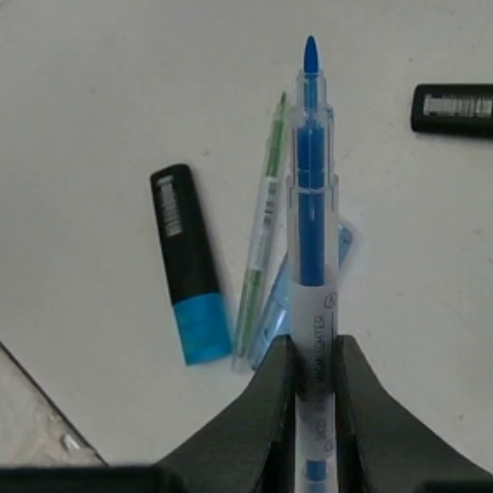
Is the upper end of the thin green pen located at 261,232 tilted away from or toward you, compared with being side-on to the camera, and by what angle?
Away by 7°.

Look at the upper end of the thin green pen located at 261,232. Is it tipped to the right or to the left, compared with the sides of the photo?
Right.

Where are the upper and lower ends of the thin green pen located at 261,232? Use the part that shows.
285,94 and 239,369

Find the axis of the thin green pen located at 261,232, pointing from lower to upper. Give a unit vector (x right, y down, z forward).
(0.17, -0.98, 0.10)

